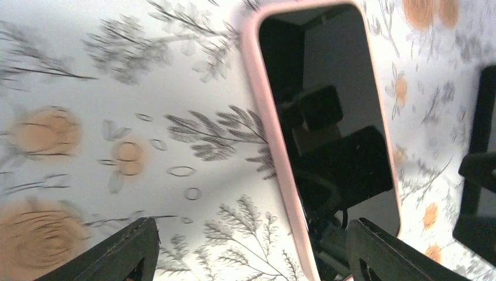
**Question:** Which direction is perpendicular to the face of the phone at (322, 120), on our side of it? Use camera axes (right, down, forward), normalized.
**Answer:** x=0.43, y=0.04, z=-0.90

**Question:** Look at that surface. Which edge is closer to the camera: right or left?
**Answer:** left

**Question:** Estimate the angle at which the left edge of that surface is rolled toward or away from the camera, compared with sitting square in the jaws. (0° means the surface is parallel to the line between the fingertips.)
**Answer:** 27° toward

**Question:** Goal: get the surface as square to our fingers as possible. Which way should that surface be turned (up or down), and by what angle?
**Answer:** turn it 22° down

